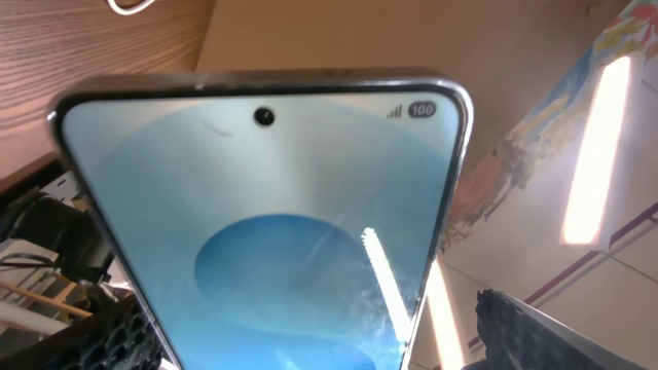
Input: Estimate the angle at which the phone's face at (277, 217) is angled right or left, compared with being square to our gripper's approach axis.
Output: Right by 4°
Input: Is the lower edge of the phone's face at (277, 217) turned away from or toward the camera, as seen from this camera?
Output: Away
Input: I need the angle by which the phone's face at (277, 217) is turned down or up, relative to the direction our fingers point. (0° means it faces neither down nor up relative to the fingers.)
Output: Down by 5°
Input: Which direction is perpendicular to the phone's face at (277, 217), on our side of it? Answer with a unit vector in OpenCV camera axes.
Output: (0.06, 0.51, -0.86)
